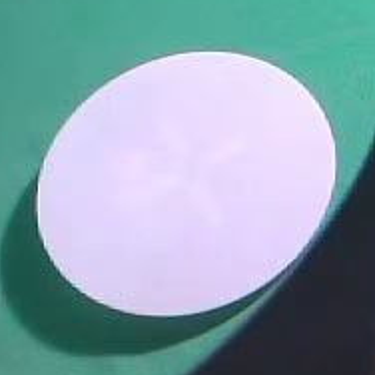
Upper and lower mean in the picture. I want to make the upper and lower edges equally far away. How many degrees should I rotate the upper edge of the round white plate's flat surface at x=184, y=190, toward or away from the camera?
Turn it 29 degrees toward the camera
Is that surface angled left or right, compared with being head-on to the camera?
Left
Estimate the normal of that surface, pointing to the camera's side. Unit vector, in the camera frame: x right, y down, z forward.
(-0.20, -0.48, -0.85)
